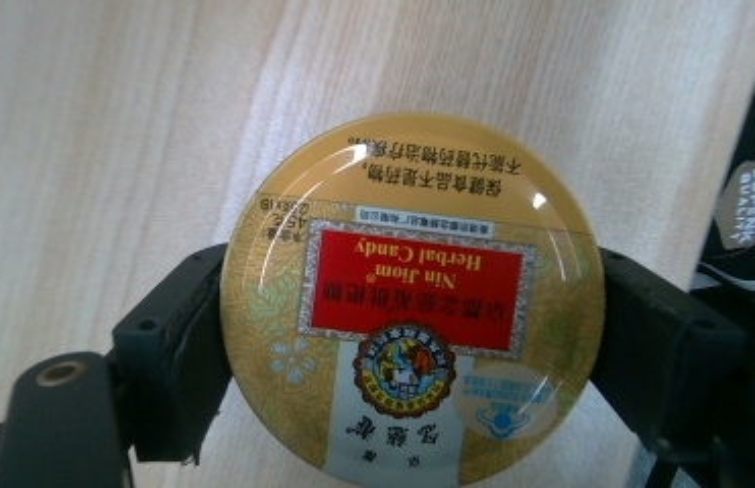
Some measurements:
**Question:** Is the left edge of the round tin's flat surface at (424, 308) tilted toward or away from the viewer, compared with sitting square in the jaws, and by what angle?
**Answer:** 0°

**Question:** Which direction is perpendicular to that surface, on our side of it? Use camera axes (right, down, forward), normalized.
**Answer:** [0.04, 0.05, -1.00]

